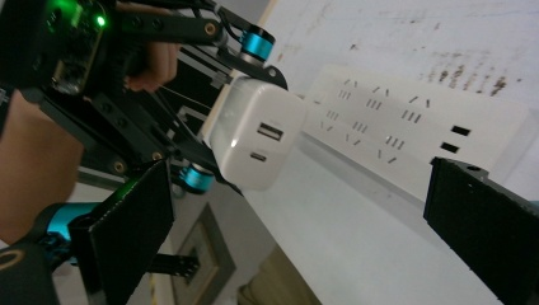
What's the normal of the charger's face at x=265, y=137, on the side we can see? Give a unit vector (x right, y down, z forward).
[0.26, 0.35, -0.90]

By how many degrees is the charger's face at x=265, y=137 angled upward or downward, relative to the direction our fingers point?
Down by 3°

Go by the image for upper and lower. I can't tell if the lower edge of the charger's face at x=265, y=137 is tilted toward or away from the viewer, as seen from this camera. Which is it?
Away

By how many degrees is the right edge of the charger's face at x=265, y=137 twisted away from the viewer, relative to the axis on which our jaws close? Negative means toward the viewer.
15

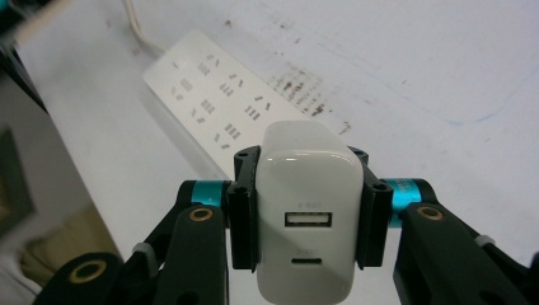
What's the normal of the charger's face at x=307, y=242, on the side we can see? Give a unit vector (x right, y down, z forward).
[-0.02, 0.27, -0.96]

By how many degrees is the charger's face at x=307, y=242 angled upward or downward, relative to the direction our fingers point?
Up by 2°

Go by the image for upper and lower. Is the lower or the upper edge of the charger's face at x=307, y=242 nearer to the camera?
Upper

